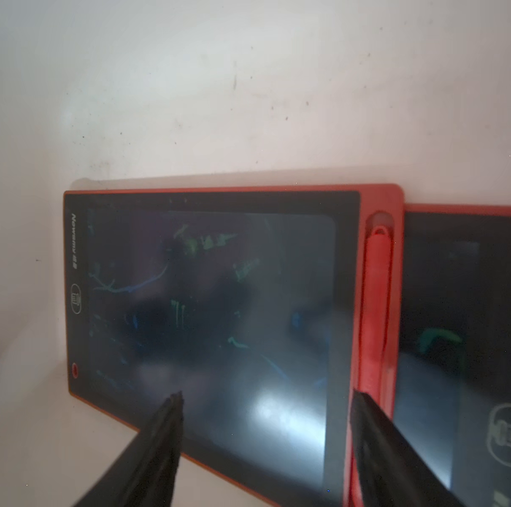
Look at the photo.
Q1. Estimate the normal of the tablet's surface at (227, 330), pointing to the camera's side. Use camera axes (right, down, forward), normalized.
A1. [-0.48, 0.10, -0.87]

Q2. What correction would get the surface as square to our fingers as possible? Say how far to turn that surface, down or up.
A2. turn it 20 deg down

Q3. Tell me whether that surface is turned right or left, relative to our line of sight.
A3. left

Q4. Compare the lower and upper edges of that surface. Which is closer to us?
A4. upper

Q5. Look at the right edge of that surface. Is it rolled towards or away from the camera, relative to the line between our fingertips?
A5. towards

